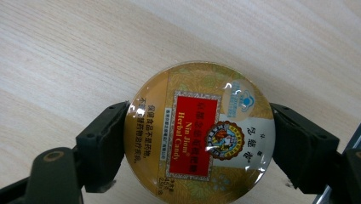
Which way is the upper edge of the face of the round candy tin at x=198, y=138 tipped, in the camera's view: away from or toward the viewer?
Toward.
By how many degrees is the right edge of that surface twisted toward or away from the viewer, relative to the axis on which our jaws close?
1 degree away.
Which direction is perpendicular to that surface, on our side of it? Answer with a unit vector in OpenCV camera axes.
(0.03, 0.09, -1.00)
